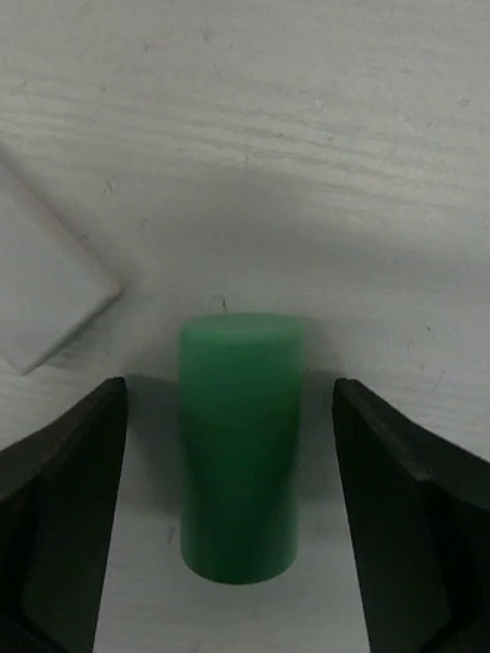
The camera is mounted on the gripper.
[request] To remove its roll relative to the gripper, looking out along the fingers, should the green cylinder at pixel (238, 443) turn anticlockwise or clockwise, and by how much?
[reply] Turn it 2° clockwise.
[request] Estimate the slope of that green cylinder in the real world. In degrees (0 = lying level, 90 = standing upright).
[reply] 0°.
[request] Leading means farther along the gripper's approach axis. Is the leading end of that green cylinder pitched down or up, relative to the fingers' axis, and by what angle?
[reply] 50° up.
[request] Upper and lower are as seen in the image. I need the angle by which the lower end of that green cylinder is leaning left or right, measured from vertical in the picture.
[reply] 1° right.
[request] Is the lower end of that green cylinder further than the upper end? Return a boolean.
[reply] True
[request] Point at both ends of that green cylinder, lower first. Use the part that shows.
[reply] (241, 583) and (235, 314)
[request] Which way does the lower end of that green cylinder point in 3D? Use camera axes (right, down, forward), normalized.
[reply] (0.02, 0.98, 0.20)
